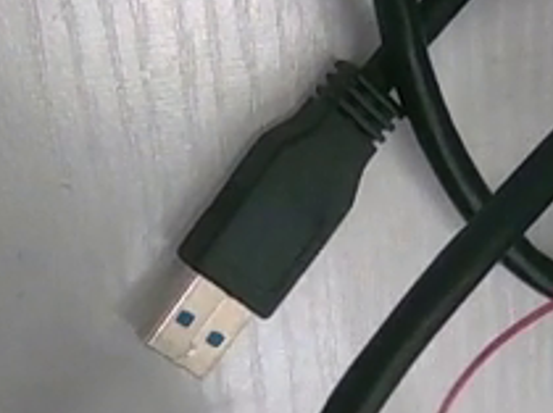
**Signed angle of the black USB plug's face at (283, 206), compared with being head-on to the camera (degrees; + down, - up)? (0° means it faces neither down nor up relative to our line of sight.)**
9

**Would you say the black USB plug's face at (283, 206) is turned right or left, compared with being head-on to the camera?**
right

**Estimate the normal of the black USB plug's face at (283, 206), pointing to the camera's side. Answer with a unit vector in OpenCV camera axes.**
x=0.33, y=0.15, z=-0.93

